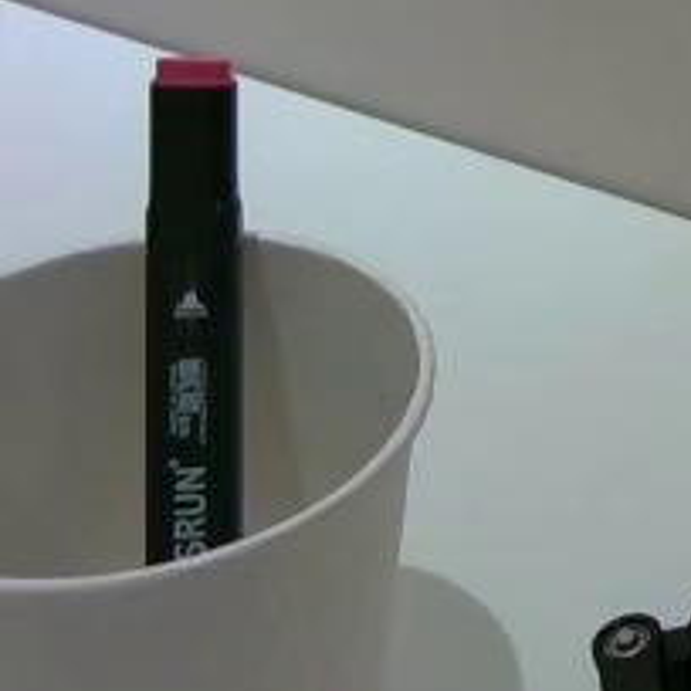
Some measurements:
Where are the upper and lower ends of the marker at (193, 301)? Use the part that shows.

(198, 59) and (188, 555)

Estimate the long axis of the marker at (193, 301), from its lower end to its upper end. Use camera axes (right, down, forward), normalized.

[-0.02, -0.98, -0.20]

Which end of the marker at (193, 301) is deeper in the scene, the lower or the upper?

lower

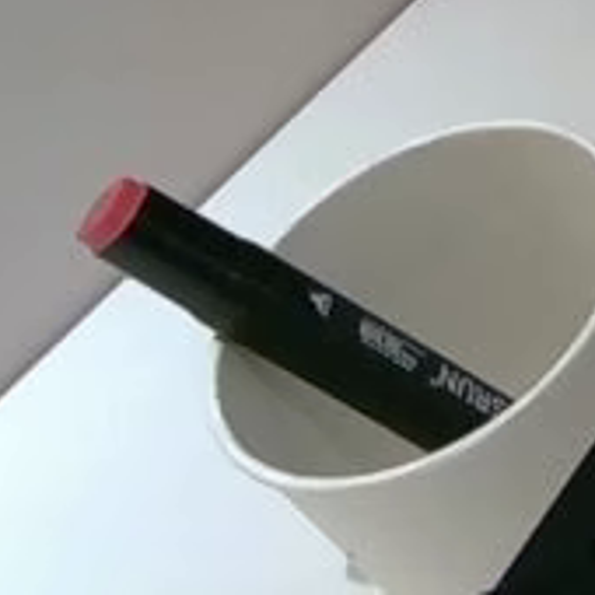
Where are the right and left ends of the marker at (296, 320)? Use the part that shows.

(491, 435) and (95, 201)

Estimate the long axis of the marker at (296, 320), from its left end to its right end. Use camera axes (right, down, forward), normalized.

[0.81, 0.51, 0.28]

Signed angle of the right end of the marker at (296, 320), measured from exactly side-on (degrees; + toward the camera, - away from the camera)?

-17

